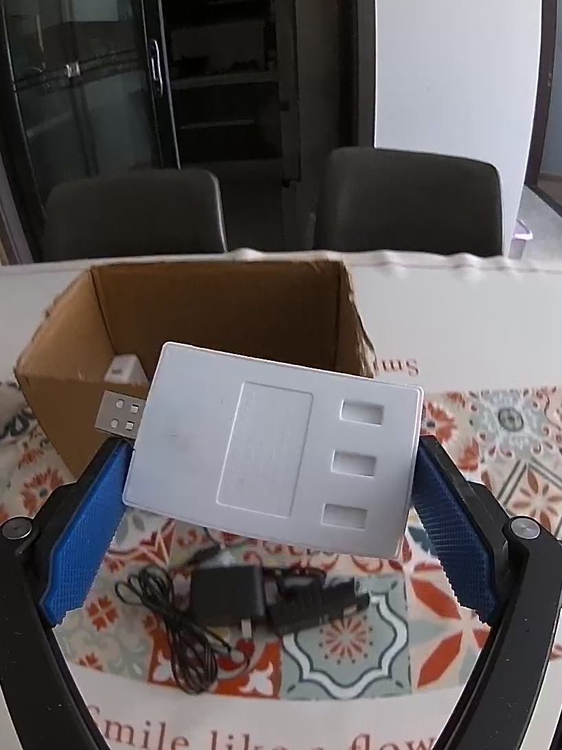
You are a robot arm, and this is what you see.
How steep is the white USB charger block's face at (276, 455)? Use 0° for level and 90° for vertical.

30 degrees

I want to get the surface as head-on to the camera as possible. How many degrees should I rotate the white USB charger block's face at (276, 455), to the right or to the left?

Turn it 1 degree to the right

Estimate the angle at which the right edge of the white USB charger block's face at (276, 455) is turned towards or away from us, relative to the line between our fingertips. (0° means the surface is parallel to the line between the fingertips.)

2 degrees towards us

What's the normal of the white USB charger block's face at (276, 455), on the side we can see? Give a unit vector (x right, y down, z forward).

(-0.01, -0.26, -0.96)

